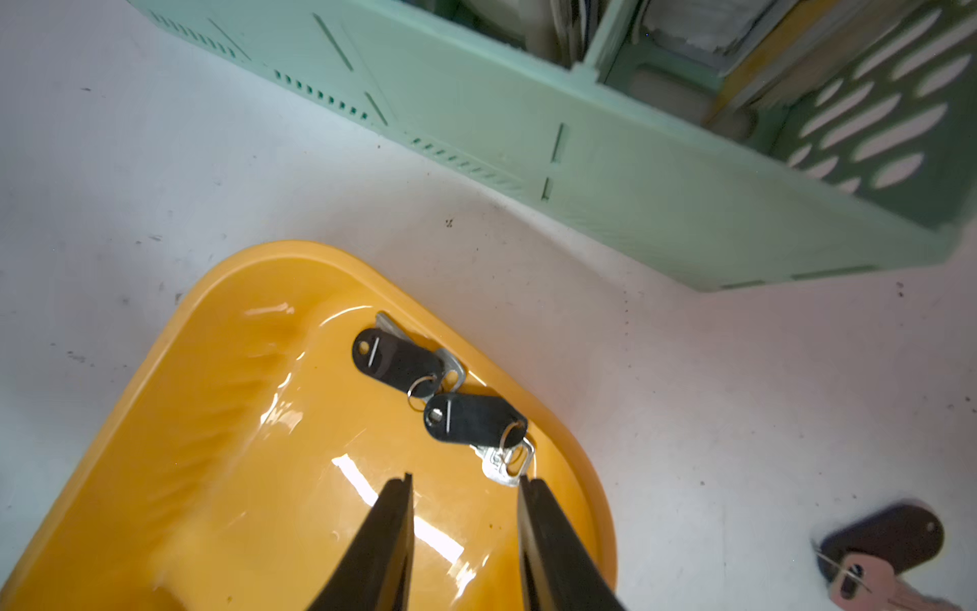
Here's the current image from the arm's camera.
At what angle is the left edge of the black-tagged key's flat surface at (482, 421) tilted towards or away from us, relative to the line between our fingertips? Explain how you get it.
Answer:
Normal (right, down, forward): [0.02, -0.04, -1.00]
Line between the fingertips: [1.00, 0.01, 0.04]
Result: Away from us by 1°.
